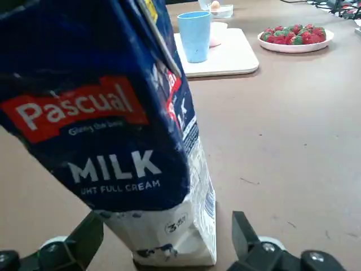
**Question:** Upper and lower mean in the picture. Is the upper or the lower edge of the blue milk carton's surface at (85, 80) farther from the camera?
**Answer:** the lower edge

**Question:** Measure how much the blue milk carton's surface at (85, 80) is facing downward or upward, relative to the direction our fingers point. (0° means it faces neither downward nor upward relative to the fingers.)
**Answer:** downward by 29°

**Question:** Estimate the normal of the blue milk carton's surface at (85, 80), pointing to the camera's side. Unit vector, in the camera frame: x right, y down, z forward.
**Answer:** [0.03, 0.58, -0.81]

